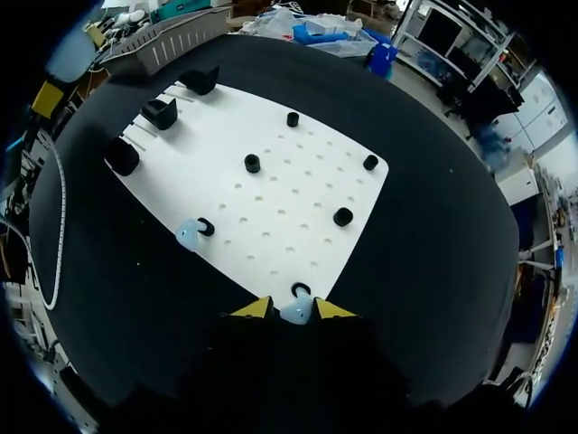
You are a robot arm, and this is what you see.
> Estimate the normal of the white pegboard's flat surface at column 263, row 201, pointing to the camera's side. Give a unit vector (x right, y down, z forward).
x=0.06, y=-0.28, z=-0.96
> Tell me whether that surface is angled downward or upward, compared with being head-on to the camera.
Up.
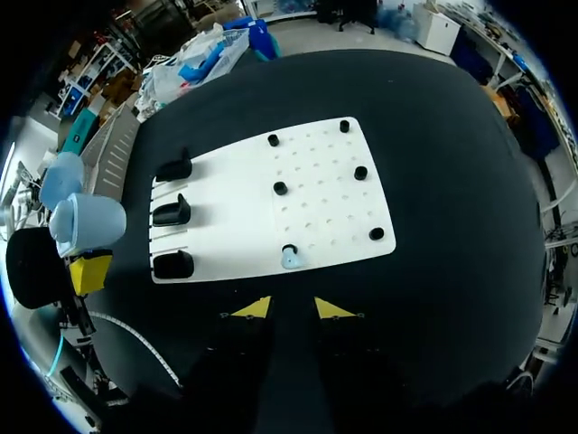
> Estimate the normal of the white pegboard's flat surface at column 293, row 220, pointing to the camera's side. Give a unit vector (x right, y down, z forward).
x=-0.20, y=-0.21, z=-0.96
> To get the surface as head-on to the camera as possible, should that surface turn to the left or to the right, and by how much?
Turn it 10° right.
